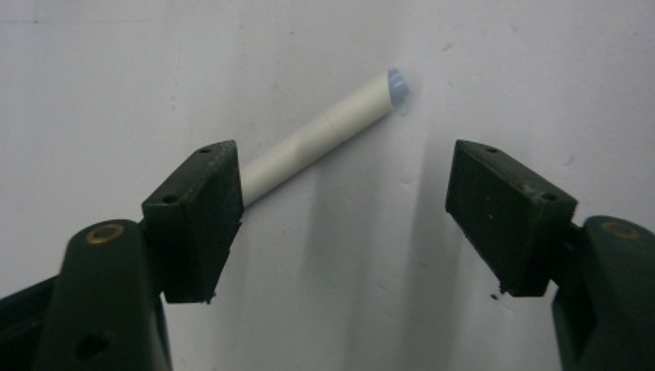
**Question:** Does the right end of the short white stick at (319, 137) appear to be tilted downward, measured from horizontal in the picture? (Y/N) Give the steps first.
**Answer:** Ends: right (404, 79); left (236, 193)
Result: N

